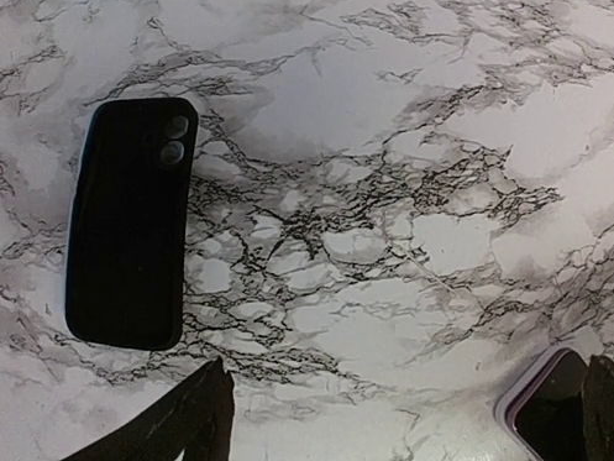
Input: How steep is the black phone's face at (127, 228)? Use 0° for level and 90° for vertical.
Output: 1°.
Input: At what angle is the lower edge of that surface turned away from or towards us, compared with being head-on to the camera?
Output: Towards by 12°.
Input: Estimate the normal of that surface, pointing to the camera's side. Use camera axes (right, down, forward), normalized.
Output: x=0.03, y=-0.18, z=-0.98
